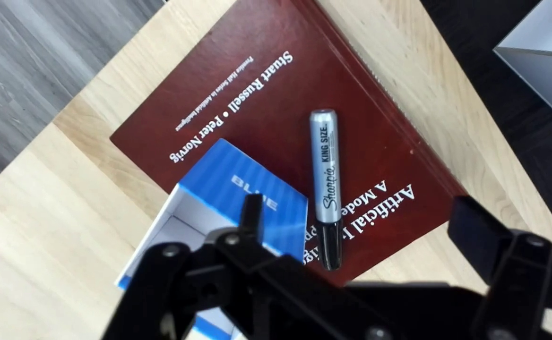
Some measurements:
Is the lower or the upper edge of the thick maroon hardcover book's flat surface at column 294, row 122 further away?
the lower edge

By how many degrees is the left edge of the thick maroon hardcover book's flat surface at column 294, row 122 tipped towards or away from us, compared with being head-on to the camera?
away from us by 5 deg

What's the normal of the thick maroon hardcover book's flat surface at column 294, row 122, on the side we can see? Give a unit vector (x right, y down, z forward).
(-0.13, 0.36, -0.92)

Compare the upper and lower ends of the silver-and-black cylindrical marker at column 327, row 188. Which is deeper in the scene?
the lower end

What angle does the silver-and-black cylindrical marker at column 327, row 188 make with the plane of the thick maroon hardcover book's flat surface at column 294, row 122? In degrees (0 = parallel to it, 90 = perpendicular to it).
1 deg

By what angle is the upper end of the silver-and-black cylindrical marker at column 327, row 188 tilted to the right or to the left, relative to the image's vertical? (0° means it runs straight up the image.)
to the left by 3 deg

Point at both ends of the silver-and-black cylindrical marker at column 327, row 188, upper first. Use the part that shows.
column 324, row 109 and column 331, row 270

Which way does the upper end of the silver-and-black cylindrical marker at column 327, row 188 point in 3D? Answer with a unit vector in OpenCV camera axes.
(-0.10, -0.93, -0.37)

